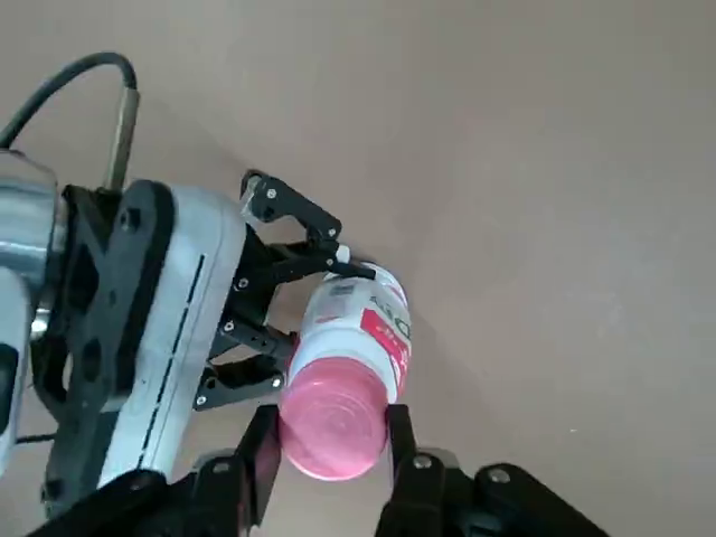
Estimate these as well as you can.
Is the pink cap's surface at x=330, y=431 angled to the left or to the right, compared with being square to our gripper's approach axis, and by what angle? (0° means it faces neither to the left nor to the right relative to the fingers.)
3 degrees left
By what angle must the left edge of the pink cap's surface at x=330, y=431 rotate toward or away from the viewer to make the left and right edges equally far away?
turn it 8 degrees toward the viewer
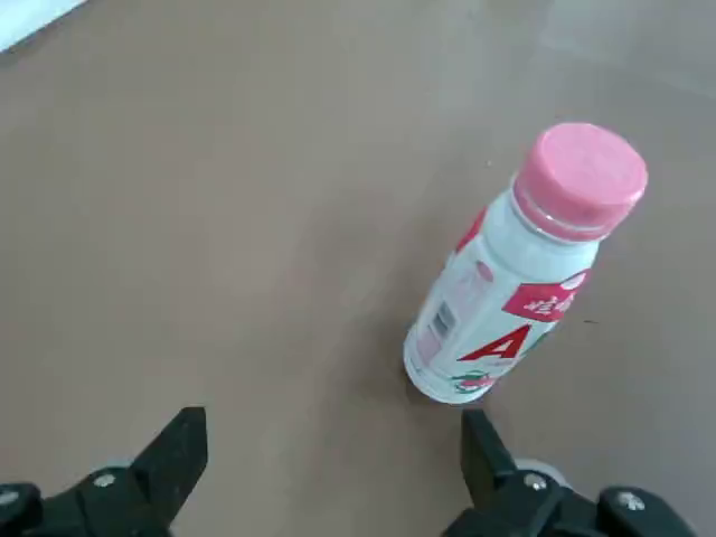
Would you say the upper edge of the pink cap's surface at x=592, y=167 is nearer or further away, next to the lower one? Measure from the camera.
further away
